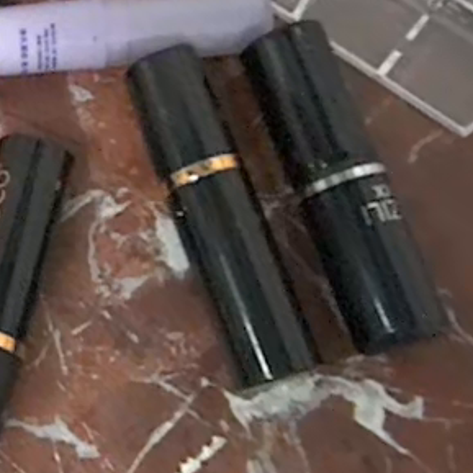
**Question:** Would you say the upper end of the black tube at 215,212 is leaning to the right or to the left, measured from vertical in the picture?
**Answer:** left

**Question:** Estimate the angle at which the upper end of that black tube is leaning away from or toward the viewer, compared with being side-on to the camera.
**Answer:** away by 11°

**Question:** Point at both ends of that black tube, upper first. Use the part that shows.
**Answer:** 151,54 and 282,377

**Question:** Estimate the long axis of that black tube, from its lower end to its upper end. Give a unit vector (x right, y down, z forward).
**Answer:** [-0.36, -0.92, 0.17]

